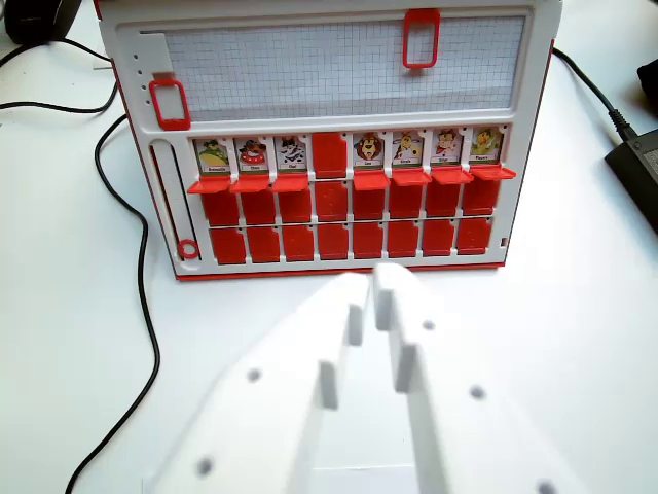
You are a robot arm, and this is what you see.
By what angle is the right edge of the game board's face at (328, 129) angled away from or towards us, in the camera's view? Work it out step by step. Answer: Normal (right, down, forward): [0.02, 0.52, -0.85]
Result: away from us by 1 degree
